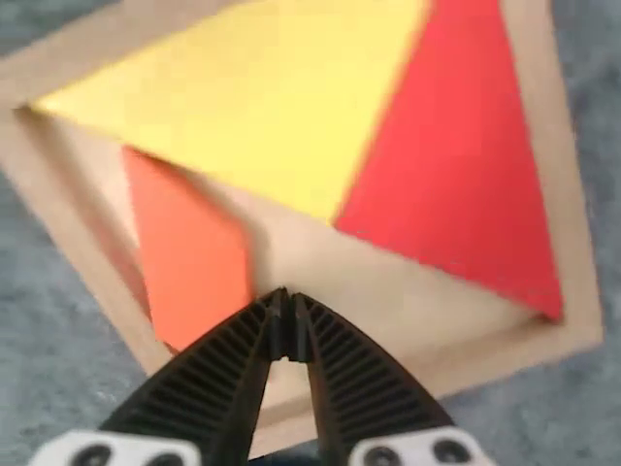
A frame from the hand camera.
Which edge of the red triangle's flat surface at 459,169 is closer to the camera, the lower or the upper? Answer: upper
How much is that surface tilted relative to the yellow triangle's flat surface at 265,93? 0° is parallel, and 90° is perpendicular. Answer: 2°
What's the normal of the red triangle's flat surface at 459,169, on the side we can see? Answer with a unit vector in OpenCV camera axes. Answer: (0.03, 0.35, -0.93)
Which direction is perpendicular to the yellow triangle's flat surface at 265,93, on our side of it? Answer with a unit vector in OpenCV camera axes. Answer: (0.01, 0.38, -0.92)
